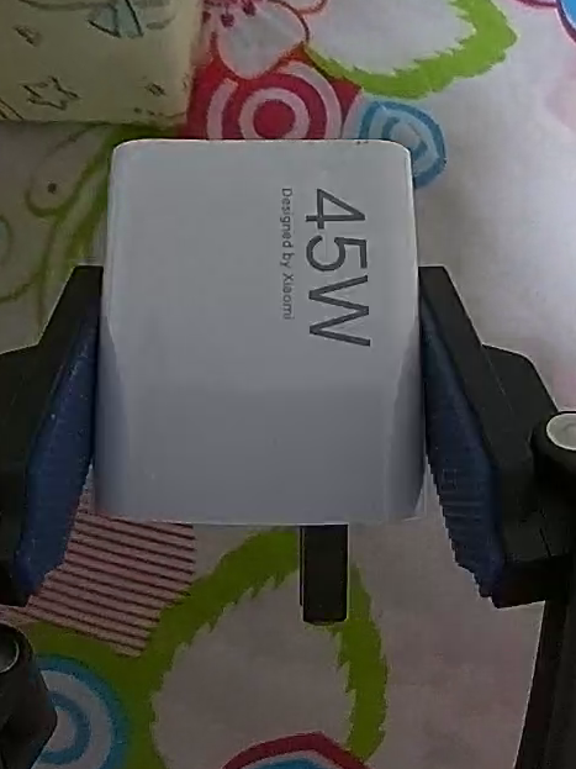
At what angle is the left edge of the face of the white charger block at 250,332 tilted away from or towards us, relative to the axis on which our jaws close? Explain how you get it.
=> Normal (right, down, forward): x=-0.01, y=-0.07, z=-1.00
Line between the fingertips: x=1.00, y=-0.01, z=0.04
Result: 3° away from us
